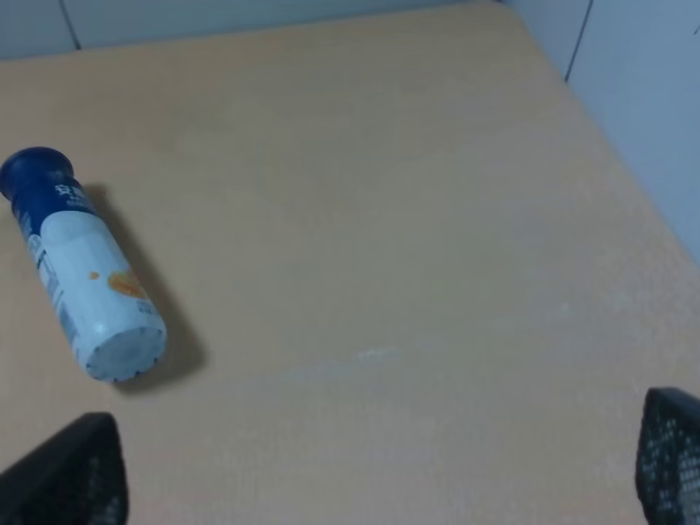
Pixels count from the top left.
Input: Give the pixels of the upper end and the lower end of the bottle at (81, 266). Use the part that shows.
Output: (23, 150) and (135, 375)
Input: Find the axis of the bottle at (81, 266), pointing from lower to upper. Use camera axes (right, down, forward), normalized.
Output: (-0.54, -0.67, 0.51)
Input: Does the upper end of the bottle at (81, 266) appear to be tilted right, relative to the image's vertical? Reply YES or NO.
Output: NO
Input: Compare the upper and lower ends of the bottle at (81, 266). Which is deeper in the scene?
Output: Upper
